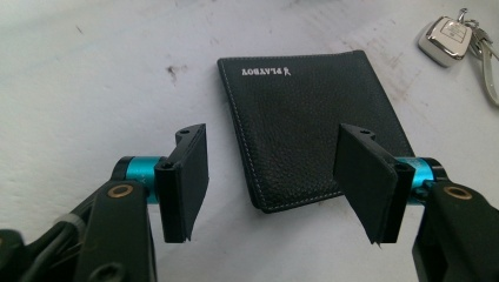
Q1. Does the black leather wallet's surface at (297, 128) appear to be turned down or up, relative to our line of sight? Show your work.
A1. Normal (right, down, forward): (0.24, -0.34, -0.91)
Result: Up

